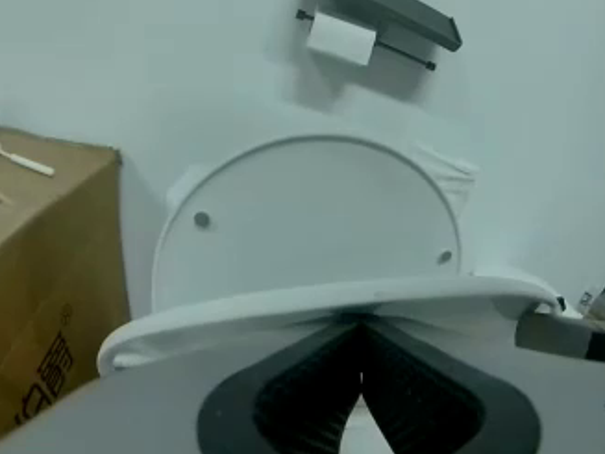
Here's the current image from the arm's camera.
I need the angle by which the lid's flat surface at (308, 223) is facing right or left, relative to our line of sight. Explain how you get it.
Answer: Normal (right, down, forward): x=0.11, y=0.39, z=-0.91
Result: right by 8°
